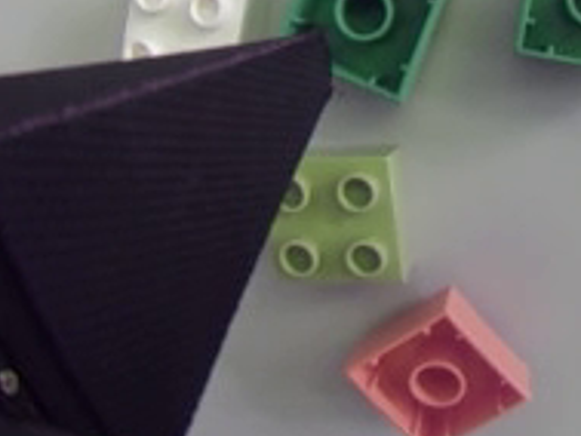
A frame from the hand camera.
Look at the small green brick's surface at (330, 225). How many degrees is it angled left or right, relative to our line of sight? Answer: left by 14 degrees
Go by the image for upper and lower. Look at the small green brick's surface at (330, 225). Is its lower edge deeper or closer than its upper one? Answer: deeper
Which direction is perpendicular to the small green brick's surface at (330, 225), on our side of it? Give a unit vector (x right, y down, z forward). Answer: x=-0.29, y=0.24, z=-0.93
